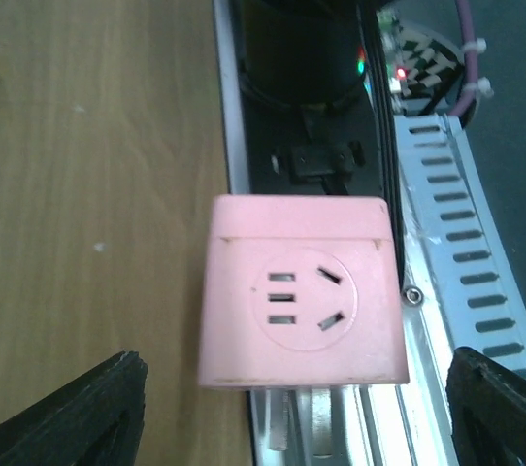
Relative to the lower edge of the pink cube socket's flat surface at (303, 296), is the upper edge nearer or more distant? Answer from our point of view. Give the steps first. Normal (right, down, forward): (-0.02, -0.41, -0.91)
Result: more distant
